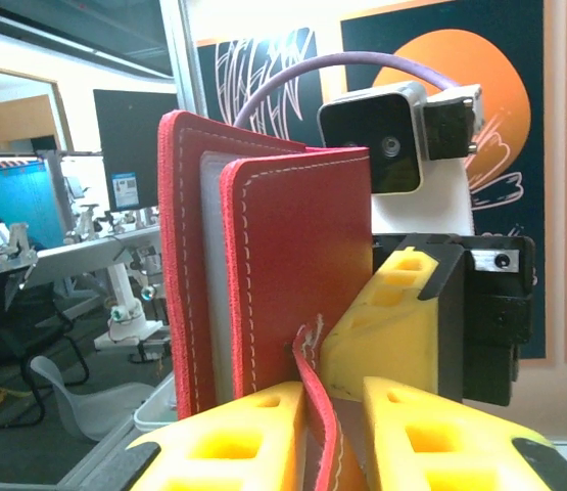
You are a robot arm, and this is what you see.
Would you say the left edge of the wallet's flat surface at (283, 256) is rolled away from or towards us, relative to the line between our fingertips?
towards
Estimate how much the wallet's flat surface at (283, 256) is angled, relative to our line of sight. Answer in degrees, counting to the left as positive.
-58
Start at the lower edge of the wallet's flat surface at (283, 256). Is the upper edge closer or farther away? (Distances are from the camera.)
closer
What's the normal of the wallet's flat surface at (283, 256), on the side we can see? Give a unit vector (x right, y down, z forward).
(0.84, 0.08, -0.53)
